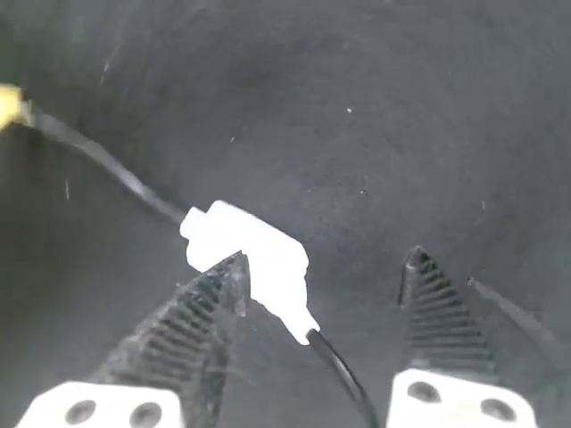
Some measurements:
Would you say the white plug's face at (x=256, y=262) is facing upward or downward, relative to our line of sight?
downward
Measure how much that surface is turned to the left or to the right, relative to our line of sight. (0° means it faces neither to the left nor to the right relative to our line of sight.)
0°
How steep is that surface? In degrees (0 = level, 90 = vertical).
0°
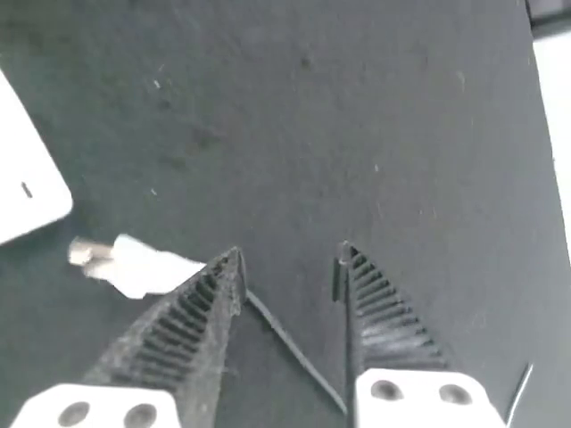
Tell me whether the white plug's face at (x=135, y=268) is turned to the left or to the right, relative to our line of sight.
to the right
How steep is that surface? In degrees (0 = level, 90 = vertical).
1°
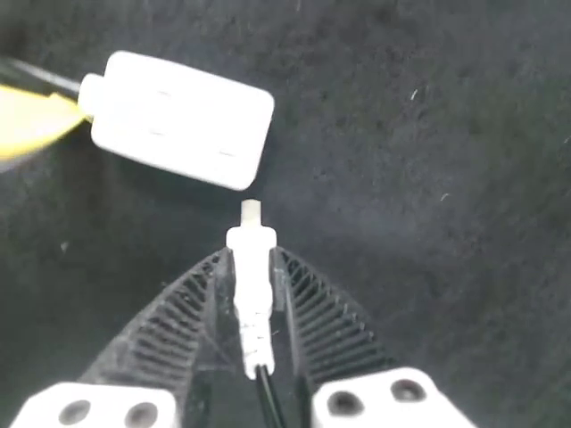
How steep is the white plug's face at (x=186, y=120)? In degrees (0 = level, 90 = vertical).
7°
